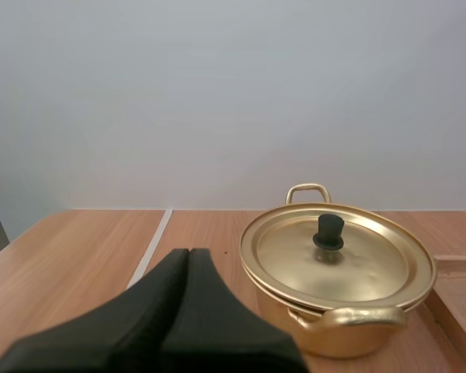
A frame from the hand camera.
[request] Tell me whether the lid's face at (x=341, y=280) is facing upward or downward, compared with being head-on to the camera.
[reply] up
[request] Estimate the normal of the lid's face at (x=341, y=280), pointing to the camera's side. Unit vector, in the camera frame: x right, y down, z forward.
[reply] (-0.02, -0.93, -0.38)
